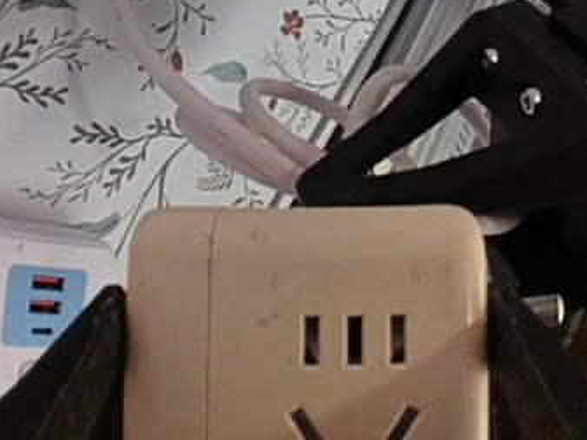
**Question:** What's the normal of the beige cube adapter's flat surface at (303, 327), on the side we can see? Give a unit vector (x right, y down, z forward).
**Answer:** x=-0.07, y=-0.07, z=-1.00

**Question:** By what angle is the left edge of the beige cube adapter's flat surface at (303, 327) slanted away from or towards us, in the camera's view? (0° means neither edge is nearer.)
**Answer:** 3 degrees away

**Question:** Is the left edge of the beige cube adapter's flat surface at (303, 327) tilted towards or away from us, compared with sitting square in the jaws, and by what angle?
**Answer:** 3 degrees away

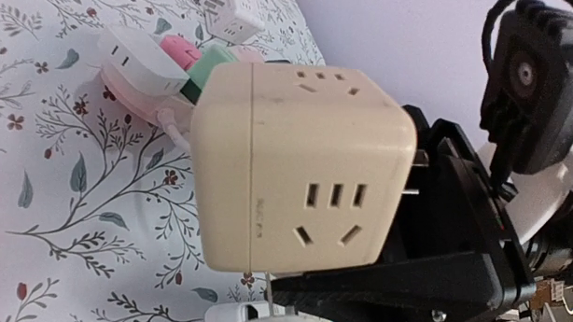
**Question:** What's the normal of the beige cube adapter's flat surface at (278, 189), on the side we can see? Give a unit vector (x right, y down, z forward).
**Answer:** x=0.04, y=0.47, z=-0.88

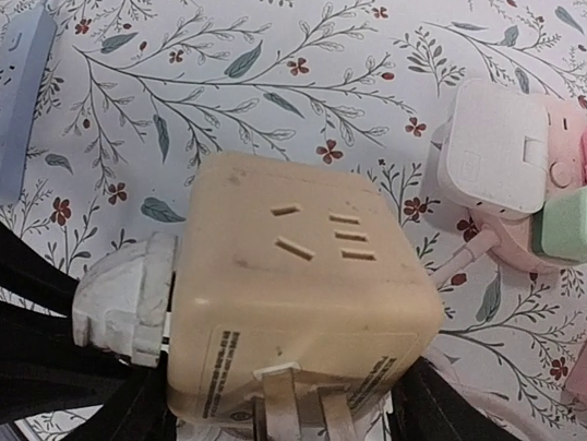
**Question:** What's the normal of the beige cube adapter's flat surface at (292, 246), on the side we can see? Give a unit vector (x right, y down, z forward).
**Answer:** x=0.27, y=-0.75, z=-0.61

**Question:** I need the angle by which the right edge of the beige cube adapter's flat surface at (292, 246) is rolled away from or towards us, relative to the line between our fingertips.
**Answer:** 15 degrees away

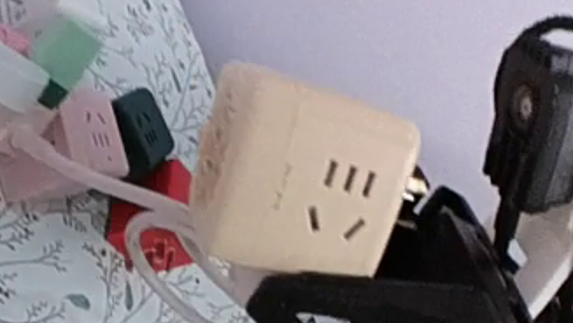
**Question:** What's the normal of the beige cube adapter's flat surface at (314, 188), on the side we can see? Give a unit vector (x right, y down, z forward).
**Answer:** x=0.22, y=0.27, z=-0.94

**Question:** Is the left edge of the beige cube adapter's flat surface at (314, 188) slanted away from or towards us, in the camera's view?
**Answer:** towards

